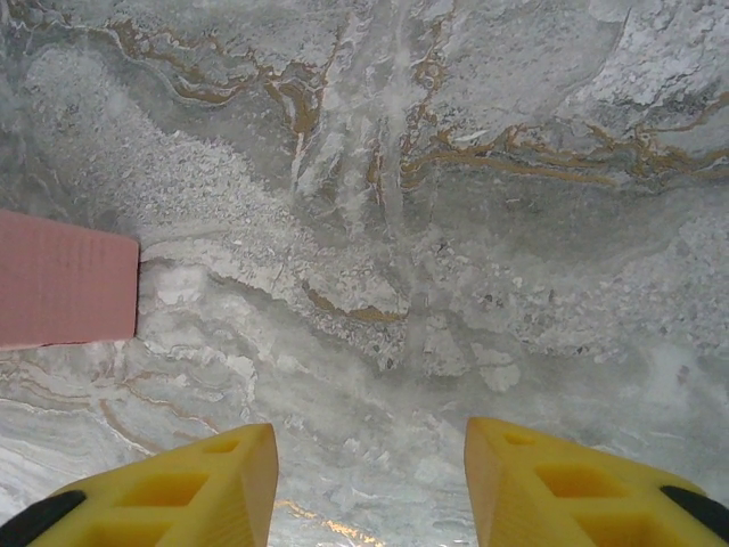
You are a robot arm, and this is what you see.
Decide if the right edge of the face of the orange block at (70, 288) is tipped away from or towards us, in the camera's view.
Away
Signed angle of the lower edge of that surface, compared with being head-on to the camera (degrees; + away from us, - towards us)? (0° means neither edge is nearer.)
0
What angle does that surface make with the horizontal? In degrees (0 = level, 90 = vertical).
89°
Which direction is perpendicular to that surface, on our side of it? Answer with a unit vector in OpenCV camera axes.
(0.94, -0.02, -0.33)
